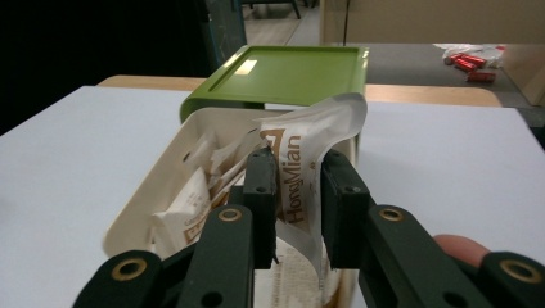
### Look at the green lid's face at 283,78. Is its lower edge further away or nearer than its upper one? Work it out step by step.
Normal (right, down, forward): x=-0.08, y=-0.78, z=-0.62
Result: Nearer

